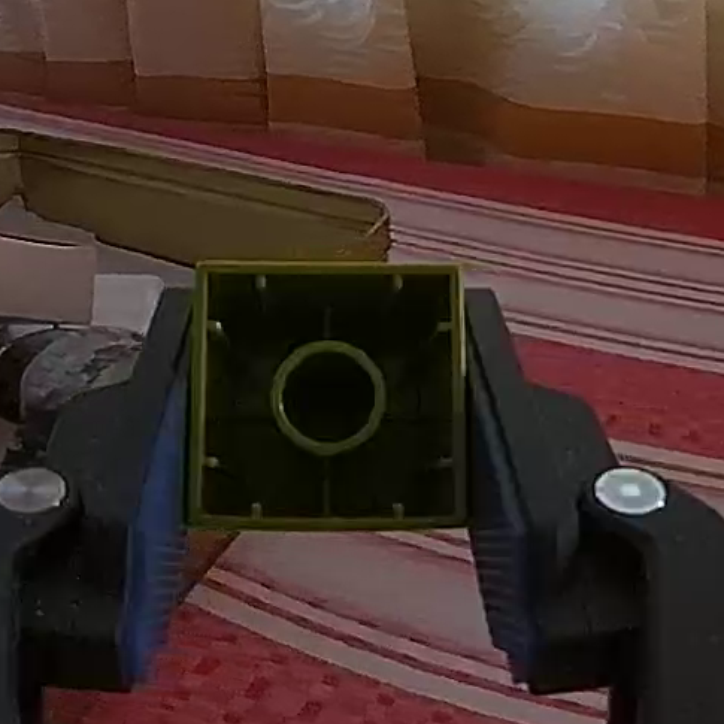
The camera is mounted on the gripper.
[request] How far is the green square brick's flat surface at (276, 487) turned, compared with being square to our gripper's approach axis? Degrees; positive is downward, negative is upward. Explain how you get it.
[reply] Normal (right, down, forward): (-0.06, -0.05, -1.00)
Fingers: (-0.04, -0.54, 0.84)
Result: -35
